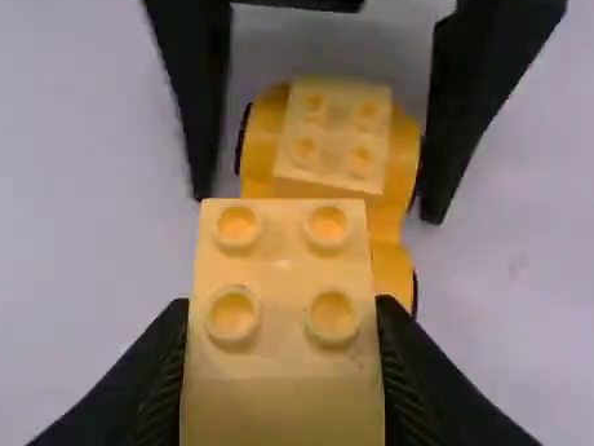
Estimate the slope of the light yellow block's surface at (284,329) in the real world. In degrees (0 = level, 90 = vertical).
5°
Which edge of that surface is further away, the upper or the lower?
the upper edge
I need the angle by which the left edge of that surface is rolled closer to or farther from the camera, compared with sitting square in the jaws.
0°
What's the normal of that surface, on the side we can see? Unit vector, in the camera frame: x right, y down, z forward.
x=0.01, y=-0.44, z=-0.90
